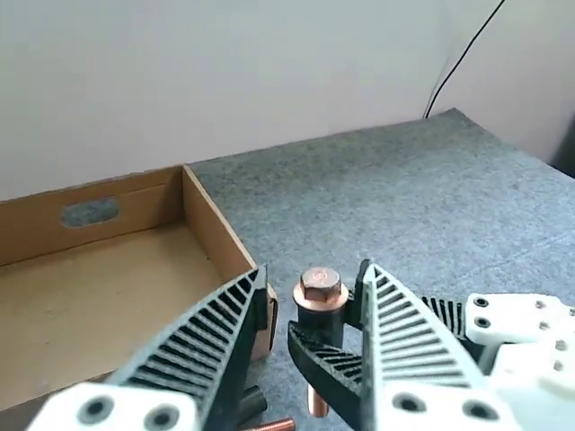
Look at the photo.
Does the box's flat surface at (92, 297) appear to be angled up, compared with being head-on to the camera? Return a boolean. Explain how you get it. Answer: Normal (right, down, forward): [0.11, -0.76, -0.64]
Result: true
